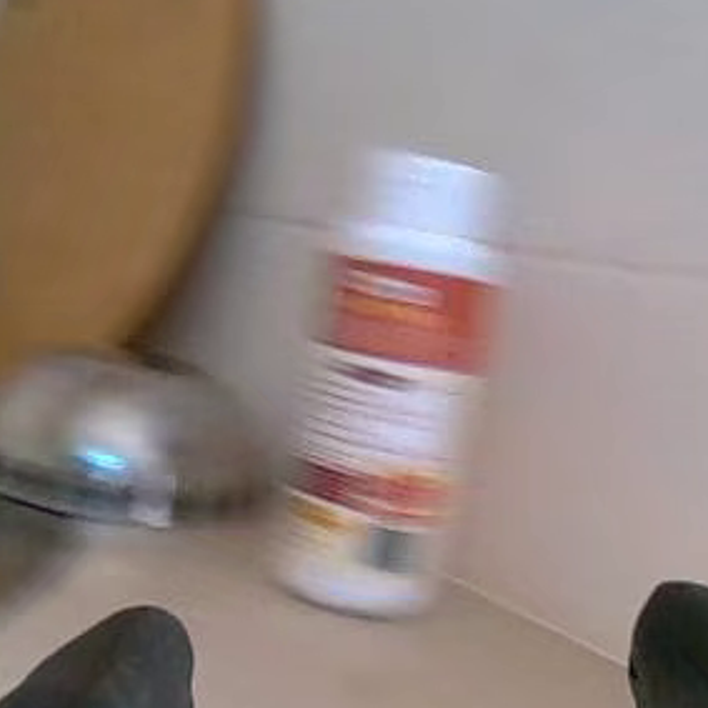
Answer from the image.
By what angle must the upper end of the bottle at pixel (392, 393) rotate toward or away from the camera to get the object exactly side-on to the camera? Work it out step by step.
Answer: Ends: upper (445, 160); lower (343, 610)
Axis, lower to upper (right, down, forward): x=0.21, y=-0.98, z=-0.04
Result: Turn it 4 deg away from the camera
